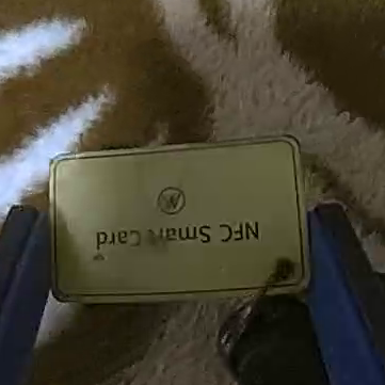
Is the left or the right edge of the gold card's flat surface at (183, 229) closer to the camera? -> The right edge
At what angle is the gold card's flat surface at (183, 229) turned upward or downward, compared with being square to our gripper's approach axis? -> 32 deg upward
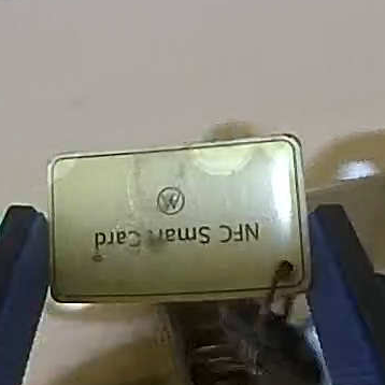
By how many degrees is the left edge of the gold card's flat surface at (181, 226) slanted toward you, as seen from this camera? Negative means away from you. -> -5
